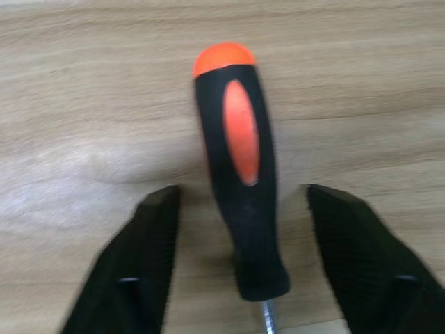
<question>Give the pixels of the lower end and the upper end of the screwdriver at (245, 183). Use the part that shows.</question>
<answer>(273, 333) and (218, 43)</answer>
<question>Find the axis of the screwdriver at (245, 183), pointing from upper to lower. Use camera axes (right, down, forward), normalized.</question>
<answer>(0.19, 0.98, 0.03)</answer>
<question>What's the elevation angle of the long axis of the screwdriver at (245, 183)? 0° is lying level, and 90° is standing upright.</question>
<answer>1 degree.</answer>
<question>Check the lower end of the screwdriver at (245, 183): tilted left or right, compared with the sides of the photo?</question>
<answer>Right.</answer>
